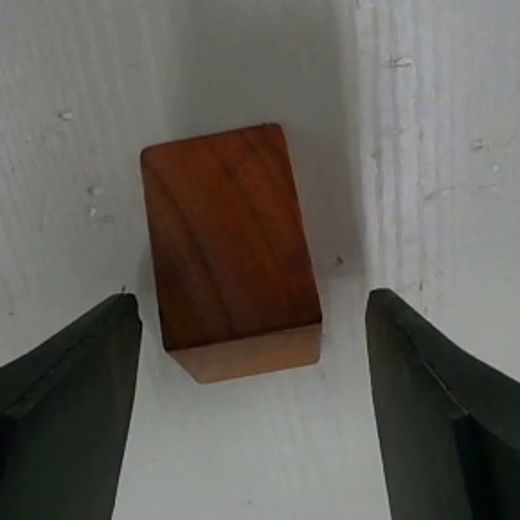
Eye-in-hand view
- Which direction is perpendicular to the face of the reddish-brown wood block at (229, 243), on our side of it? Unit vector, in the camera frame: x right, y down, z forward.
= [-0.06, -0.30, -0.95]
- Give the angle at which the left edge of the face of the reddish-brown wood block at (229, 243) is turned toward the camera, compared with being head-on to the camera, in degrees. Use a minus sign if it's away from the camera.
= -6
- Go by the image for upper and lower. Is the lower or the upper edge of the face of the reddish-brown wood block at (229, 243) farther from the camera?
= upper
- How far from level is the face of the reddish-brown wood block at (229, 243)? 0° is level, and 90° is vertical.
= 44°
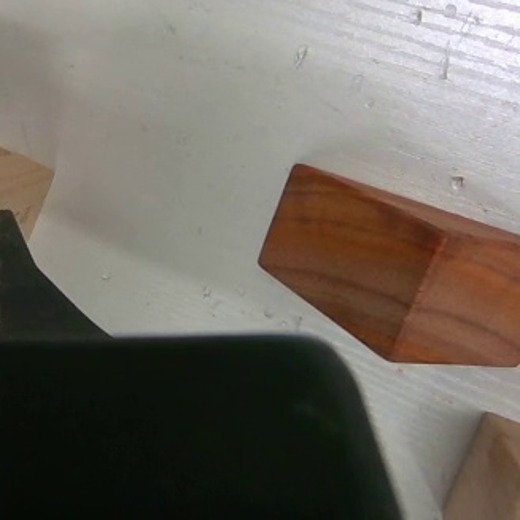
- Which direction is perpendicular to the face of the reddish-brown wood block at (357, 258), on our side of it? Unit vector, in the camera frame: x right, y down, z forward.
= [-0.72, -0.06, -0.69]
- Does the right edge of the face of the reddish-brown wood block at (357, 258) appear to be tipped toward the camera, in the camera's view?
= yes
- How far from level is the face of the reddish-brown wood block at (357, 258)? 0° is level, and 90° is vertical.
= 44°
